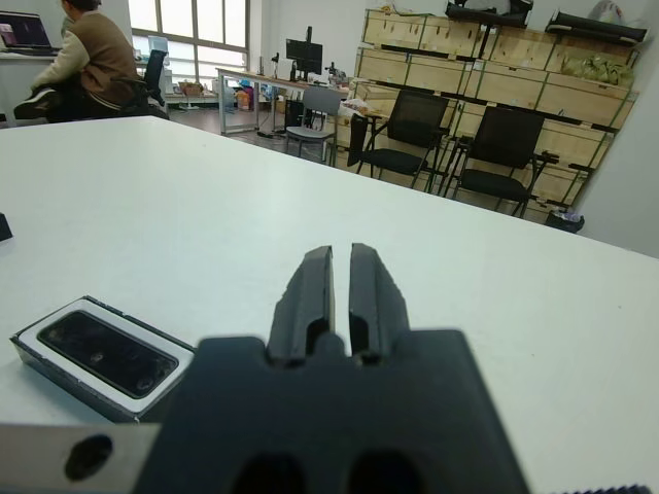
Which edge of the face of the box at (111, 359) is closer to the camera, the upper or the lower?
The lower edge.
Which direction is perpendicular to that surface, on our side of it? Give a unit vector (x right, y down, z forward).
(0.14, -0.87, -0.47)
